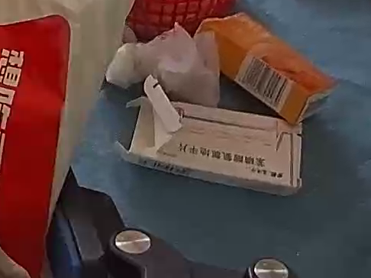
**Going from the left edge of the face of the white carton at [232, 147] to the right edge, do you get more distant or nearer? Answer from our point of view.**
more distant

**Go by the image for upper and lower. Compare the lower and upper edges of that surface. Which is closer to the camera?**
lower

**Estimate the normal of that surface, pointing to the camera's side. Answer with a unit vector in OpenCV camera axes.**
x=0.20, y=-0.57, z=-0.80

